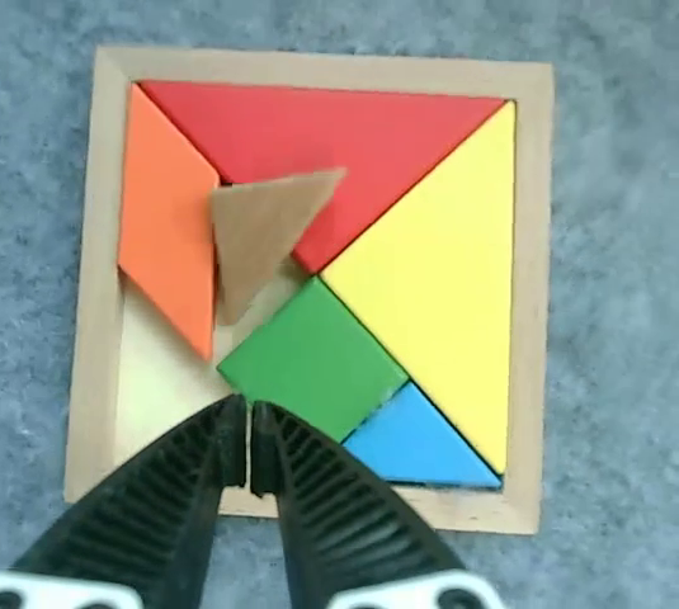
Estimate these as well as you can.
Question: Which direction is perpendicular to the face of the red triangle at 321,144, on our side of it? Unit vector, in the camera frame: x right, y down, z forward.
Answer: [0.08, -0.11, -0.99]

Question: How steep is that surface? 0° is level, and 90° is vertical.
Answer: 3 deg

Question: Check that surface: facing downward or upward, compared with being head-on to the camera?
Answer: up

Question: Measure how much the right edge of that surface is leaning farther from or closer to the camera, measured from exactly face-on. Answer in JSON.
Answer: {"direction": "farther", "degrees": 3}

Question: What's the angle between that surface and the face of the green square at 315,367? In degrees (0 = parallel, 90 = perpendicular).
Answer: 5 deg

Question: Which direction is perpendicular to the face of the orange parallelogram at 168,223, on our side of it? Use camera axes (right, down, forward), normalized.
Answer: [0.01, -0.05, -1.00]

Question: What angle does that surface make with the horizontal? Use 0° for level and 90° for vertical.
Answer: 4 deg

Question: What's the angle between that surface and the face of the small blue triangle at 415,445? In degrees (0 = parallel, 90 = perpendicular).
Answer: 4 deg

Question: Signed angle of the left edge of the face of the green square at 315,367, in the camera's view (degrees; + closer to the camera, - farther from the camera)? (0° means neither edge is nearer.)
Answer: 0

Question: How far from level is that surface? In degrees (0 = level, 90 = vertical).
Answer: 2 deg

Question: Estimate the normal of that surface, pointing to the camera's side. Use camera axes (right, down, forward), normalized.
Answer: [0.05, -0.04, -1.00]

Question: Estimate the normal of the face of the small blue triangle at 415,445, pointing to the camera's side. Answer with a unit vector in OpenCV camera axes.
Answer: [0.09, -0.04, -1.00]

